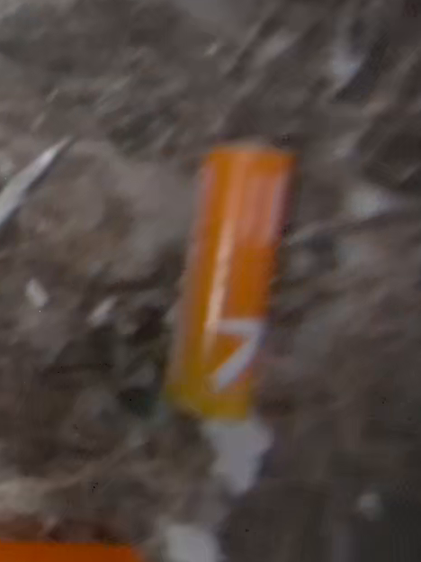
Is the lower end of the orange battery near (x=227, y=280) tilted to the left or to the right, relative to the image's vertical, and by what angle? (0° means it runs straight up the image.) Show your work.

Ends: lower (x=204, y=417); upper (x=249, y=144)
Result: 9 degrees left

